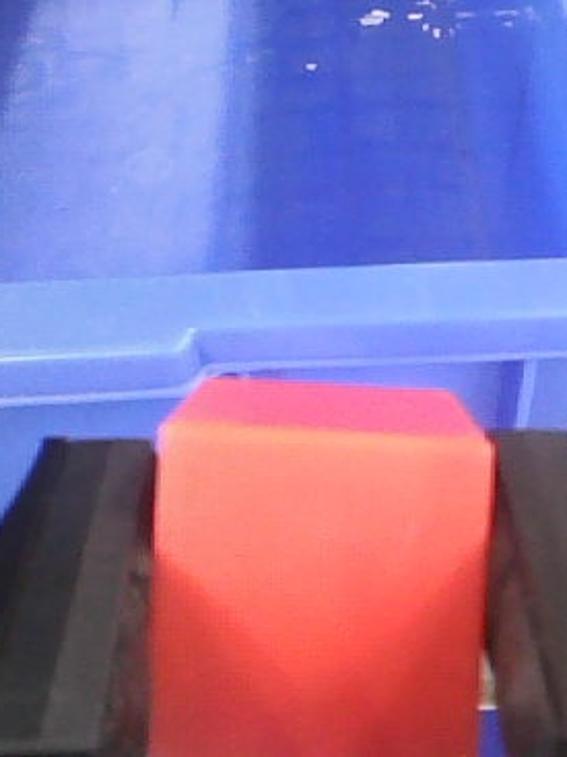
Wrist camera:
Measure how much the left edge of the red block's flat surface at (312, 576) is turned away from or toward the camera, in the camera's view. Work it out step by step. Normal (right, down, forward): (0.00, 0.23, -0.97)
Result: 1 degree toward
